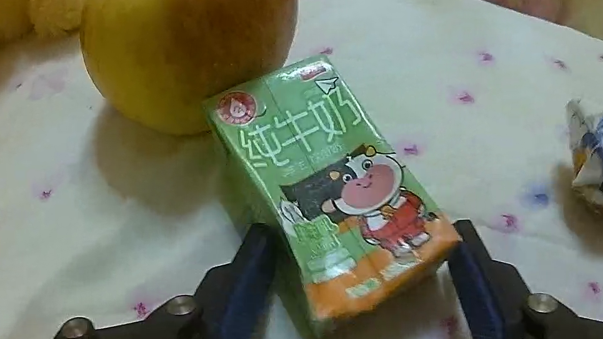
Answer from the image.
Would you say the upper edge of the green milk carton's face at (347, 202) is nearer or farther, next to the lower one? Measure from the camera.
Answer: Farther
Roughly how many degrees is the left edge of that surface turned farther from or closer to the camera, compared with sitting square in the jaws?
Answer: Closer to the camera by 8 degrees
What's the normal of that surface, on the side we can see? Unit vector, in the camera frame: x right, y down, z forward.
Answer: [0.02, -0.50, -0.87]
